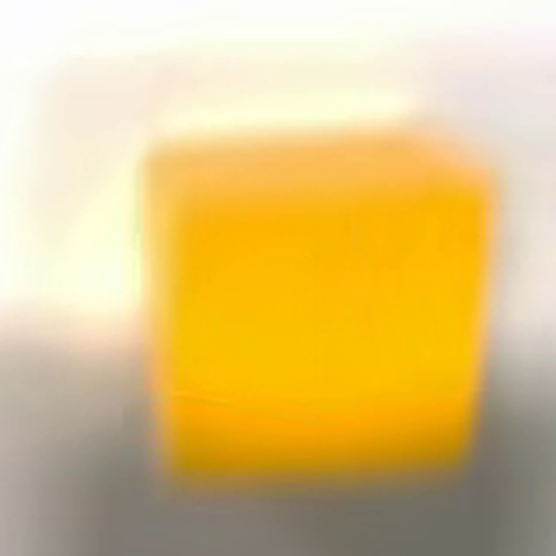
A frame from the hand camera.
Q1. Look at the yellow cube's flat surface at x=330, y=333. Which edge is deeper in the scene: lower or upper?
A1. The lower edge.

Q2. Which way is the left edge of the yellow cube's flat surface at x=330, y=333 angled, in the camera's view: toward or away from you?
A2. Toward me.

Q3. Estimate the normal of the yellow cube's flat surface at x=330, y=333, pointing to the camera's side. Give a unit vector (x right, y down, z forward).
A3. x=0.20, y=0.25, z=-0.95

